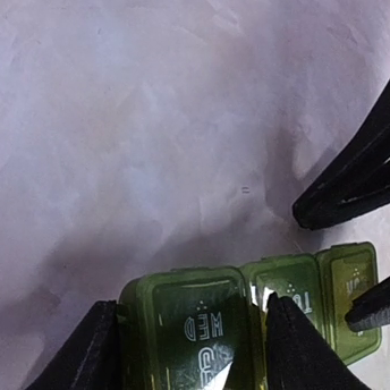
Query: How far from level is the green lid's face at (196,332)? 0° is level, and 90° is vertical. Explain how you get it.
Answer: Normal (right, down, forward): (0.50, -0.17, -0.85)
Up: (0.51, -0.17, -0.85)
Result: 1°.
